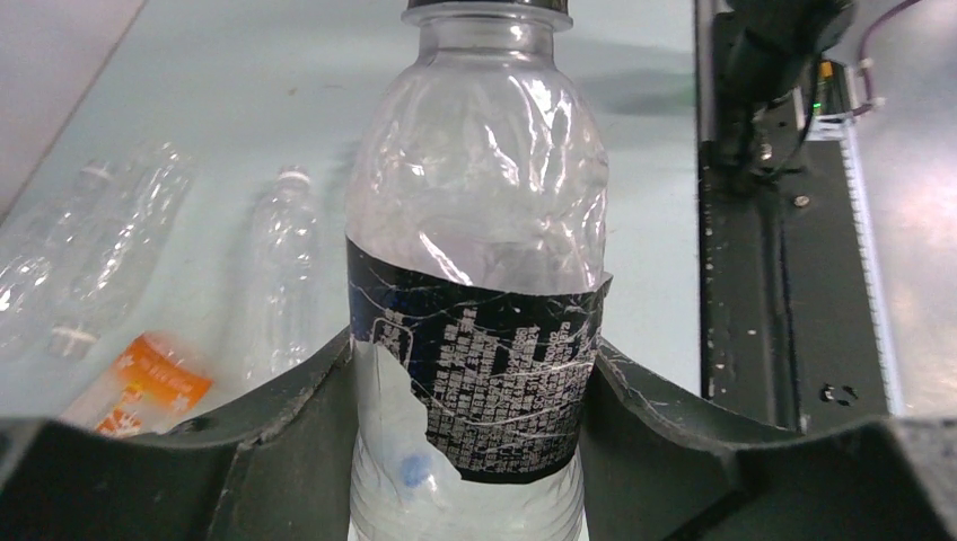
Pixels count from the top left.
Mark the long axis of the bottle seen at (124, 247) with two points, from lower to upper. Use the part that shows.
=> (67, 357) and (176, 148)
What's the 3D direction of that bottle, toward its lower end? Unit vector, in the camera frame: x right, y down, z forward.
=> x=-0.14, y=0.89, z=-0.43
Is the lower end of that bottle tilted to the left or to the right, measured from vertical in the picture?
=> left
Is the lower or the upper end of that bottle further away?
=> upper
